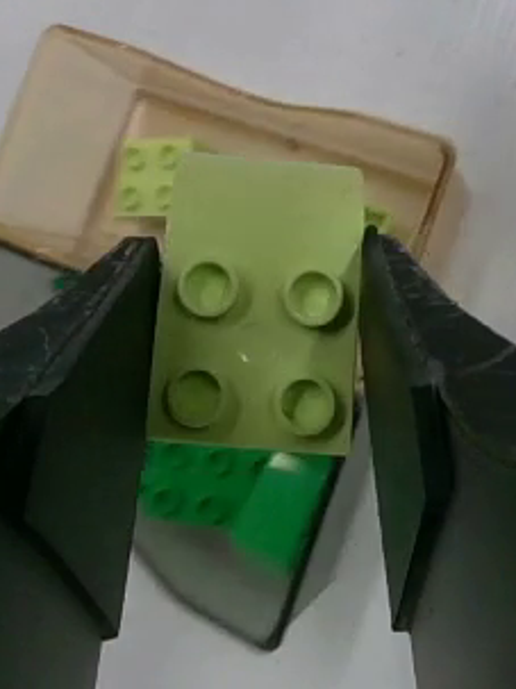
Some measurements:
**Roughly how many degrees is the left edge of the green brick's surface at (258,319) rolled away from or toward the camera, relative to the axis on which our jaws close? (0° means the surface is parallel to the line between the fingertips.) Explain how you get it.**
Normal (right, down, forward): x=0.00, y=-0.06, z=-1.00
Line between the fingertips: x=1.00, y=0.00, z=-0.04
Result: 2° toward.

